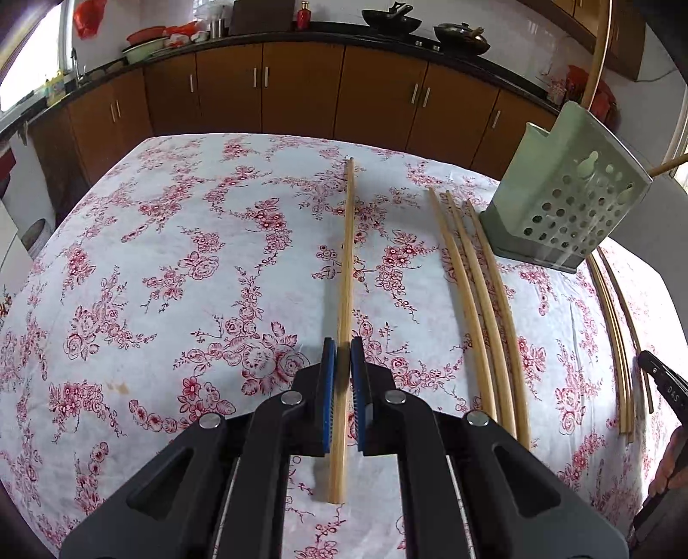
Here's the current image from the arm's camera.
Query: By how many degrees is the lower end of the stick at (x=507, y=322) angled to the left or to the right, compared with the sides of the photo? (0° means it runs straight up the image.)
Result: 13° right
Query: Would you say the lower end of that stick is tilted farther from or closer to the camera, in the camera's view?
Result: closer
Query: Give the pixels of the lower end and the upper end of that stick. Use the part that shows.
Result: (x=524, y=450) and (x=467, y=199)
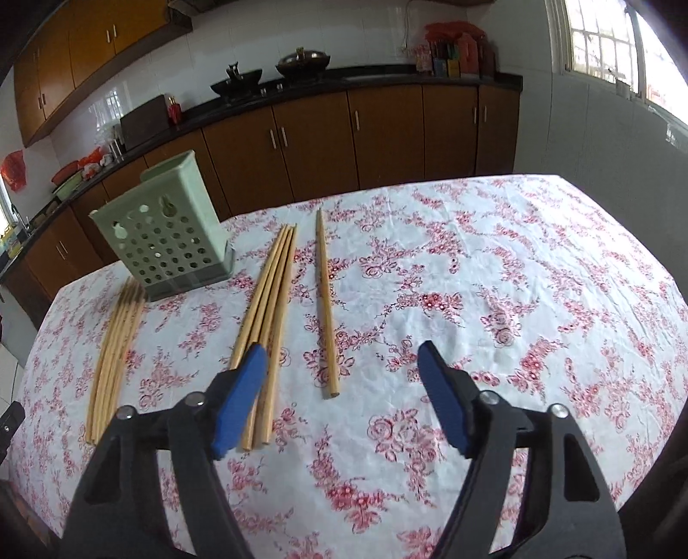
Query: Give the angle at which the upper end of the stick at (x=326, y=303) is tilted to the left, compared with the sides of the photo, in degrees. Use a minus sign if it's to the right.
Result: 5
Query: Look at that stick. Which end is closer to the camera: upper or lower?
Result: lower
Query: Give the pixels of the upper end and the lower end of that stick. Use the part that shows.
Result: (x=319, y=209) and (x=335, y=396)
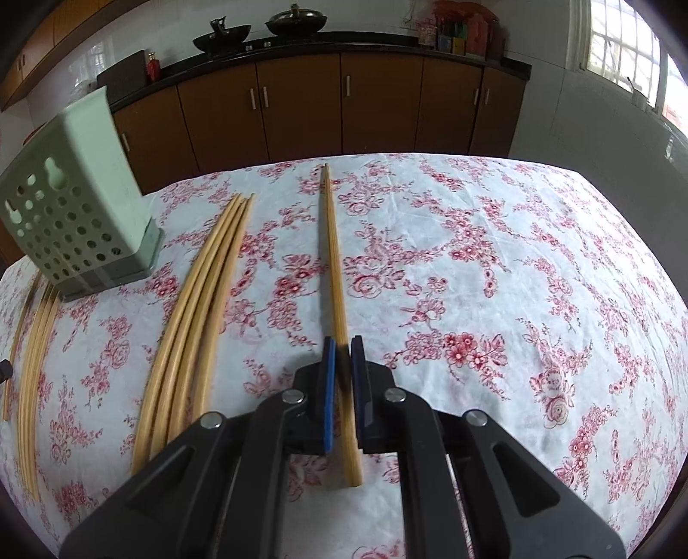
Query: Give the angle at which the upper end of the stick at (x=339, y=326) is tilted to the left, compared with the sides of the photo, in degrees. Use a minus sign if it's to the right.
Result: 5
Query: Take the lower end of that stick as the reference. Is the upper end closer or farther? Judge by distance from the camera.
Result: farther
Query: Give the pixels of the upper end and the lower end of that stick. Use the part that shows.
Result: (x=327, y=163) and (x=353, y=486)
